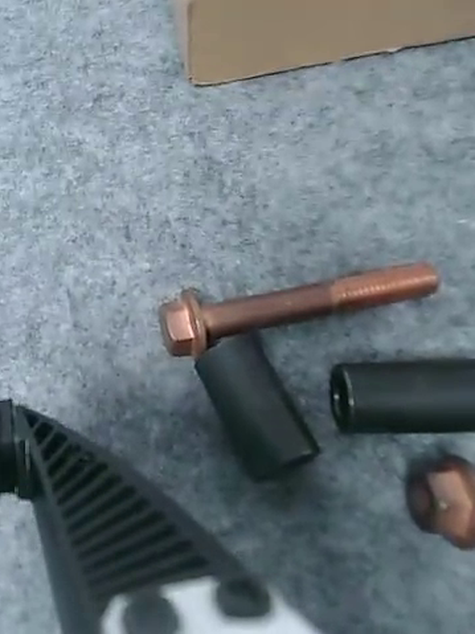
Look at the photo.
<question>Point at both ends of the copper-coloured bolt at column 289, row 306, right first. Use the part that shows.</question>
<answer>column 438, row 274 and column 162, row 332</answer>
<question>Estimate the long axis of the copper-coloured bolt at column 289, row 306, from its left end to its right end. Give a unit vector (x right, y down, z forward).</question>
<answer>x=0.93, y=-0.20, z=0.29</answer>
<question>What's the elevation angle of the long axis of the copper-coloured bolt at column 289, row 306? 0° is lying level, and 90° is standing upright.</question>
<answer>6 degrees.</answer>
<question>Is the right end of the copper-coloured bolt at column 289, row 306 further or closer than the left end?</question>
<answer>Further.</answer>
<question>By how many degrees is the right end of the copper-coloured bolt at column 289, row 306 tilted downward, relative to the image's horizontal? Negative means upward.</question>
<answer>-12</answer>
